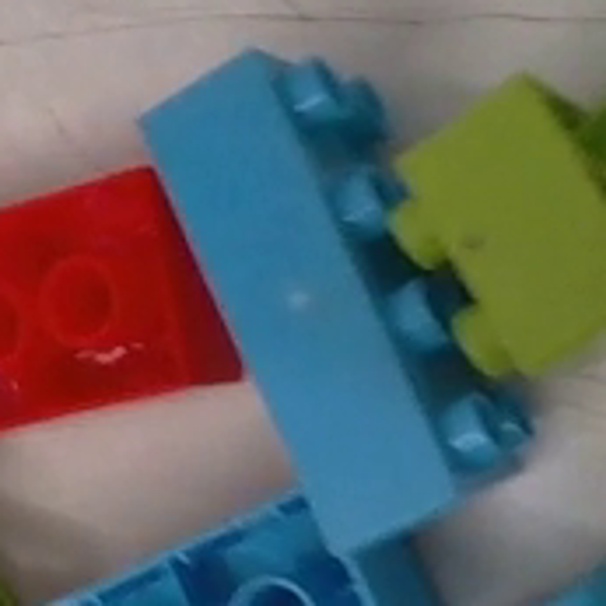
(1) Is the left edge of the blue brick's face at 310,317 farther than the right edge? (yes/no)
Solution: yes
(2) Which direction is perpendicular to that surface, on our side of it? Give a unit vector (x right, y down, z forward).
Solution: x=-0.37, y=-0.02, z=-0.93
